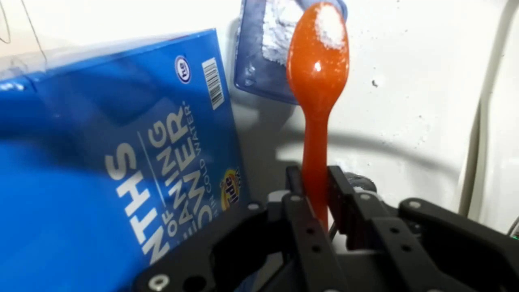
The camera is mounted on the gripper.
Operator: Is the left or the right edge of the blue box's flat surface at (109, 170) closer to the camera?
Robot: left
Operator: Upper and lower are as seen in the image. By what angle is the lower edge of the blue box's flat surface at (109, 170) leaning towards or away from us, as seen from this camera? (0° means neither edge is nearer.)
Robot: 0 deg
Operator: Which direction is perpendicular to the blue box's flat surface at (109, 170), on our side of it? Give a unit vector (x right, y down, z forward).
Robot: x=0.94, y=-0.04, z=-0.34
